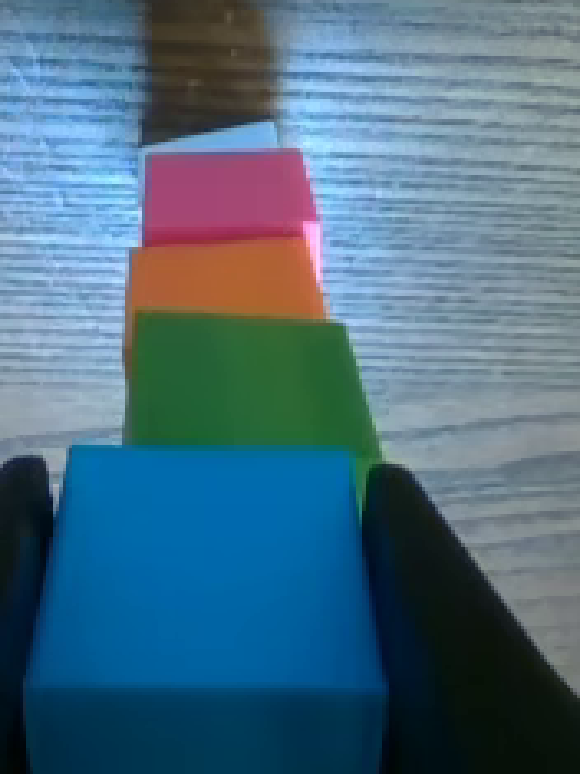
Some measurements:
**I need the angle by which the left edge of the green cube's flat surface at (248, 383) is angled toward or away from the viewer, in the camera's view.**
2° away

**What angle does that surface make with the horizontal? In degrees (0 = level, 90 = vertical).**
86°

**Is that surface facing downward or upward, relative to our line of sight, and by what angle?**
51° up

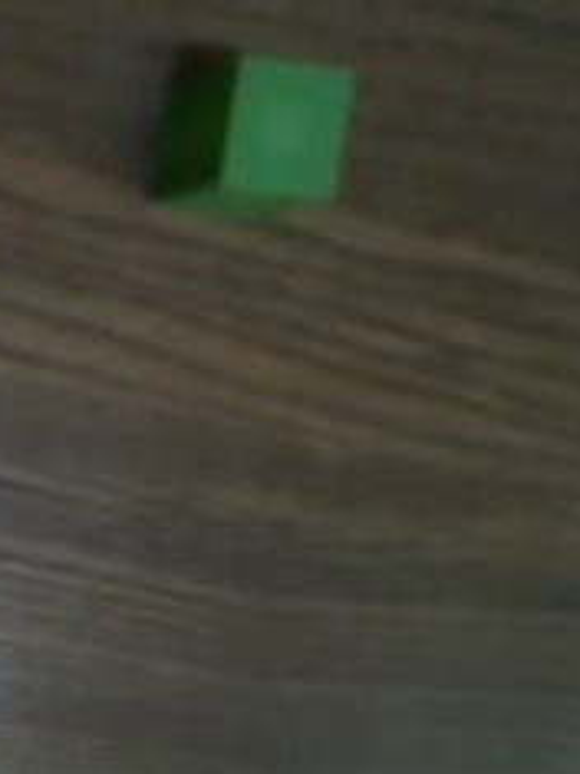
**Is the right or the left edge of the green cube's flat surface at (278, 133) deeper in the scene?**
Right

